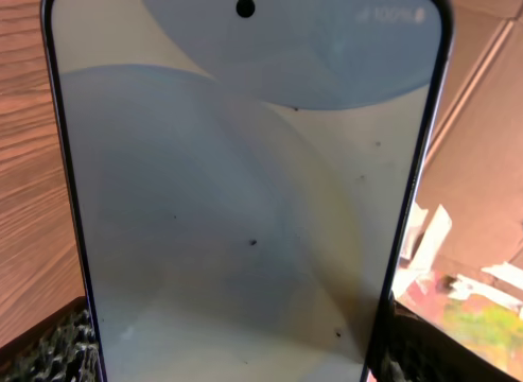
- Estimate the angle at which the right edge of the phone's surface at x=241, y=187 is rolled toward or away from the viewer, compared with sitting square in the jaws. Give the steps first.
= Normal (right, down, forward): [0.04, 0.36, -0.93]
Line between the fingertips: [1.00, 0.01, 0.06]
Result: toward the viewer by 1°
